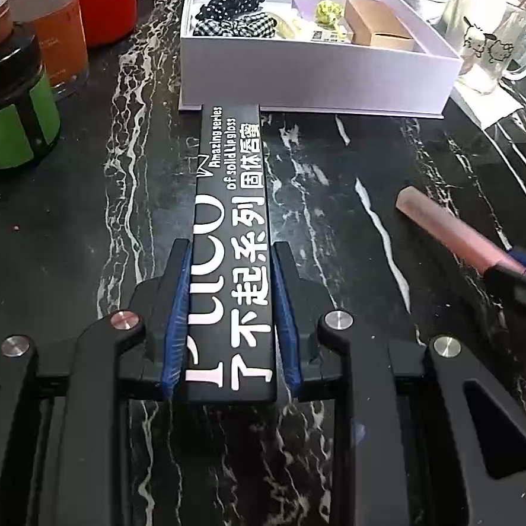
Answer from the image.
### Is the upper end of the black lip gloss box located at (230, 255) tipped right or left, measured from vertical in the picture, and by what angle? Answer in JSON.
{"direction": "left", "degrees": 1}

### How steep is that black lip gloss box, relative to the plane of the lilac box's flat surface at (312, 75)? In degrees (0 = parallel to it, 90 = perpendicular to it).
83°

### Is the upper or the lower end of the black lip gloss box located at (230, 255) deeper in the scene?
the upper end

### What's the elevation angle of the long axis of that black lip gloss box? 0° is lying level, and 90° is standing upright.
5°

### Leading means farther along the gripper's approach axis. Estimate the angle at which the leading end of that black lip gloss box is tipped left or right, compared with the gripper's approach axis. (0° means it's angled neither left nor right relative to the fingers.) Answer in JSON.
{"direction": "none", "degrees": 0}

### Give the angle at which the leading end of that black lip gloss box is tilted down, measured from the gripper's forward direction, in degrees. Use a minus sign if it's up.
-35

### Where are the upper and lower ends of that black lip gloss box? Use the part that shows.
(228, 105) and (231, 403)

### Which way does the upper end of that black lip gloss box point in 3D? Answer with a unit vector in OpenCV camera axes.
(-0.06, -0.92, 0.39)

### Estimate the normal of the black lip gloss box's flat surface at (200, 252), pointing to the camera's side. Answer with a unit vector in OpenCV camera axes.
(0.09, -0.39, -0.91)

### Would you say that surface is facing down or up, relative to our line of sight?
up

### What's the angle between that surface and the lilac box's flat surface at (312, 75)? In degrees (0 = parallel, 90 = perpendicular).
83°

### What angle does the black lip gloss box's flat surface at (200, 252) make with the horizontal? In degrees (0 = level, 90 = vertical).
5°

